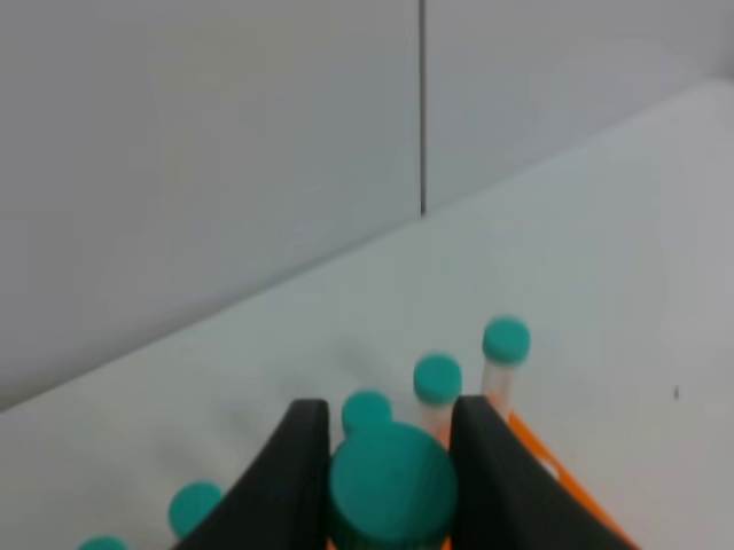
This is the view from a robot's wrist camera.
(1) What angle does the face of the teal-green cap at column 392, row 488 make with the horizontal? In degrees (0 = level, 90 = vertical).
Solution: 8 degrees
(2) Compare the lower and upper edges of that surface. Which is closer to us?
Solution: the lower edge
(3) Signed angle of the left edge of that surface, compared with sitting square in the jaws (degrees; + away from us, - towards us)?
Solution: -6
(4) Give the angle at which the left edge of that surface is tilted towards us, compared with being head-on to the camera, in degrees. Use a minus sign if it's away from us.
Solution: 8
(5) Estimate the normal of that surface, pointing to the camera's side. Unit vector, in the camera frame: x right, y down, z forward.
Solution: (0.09, -0.76, -0.64)
